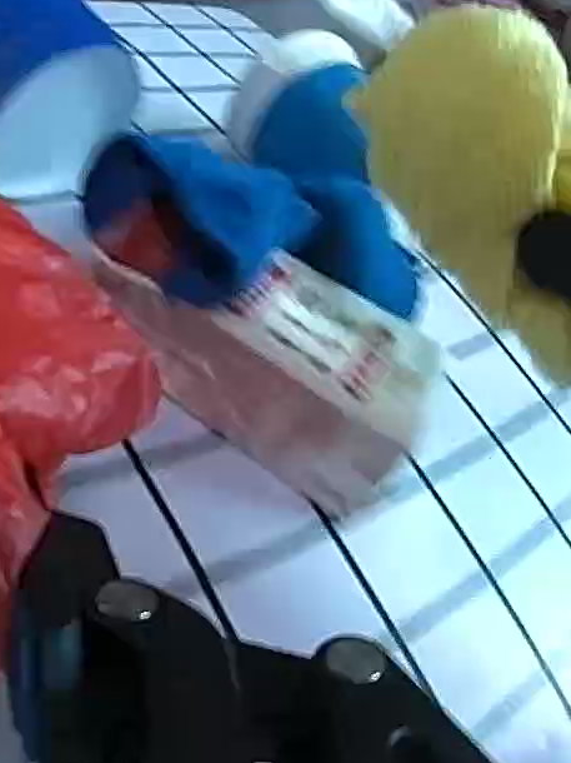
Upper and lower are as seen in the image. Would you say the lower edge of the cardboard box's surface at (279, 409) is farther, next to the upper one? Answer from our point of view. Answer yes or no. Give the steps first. Normal (right, down, forward): x=-0.33, y=0.49, z=-0.81
Result: yes
